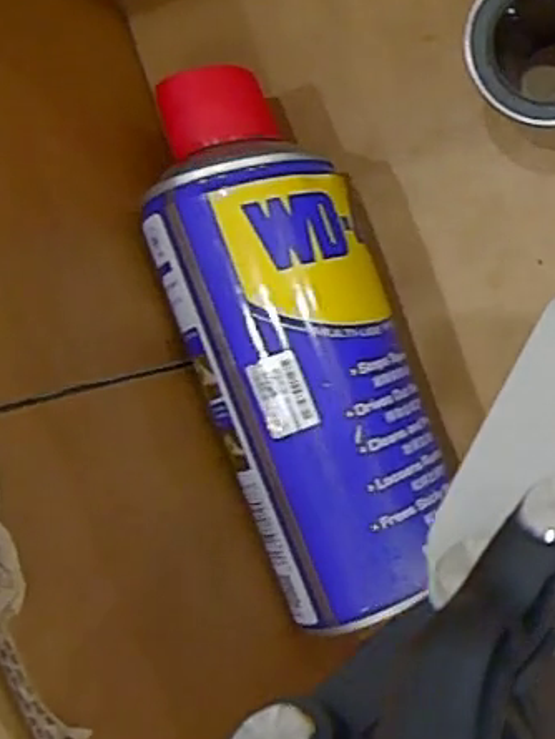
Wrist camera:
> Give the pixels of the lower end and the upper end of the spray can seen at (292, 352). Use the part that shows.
(383, 620) and (200, 68)
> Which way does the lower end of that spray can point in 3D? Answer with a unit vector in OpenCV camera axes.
(0.30, 0.95, -0.01)
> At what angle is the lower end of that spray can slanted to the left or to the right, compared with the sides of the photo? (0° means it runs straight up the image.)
right by 18 deg
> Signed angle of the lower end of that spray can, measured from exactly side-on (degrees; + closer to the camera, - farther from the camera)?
1
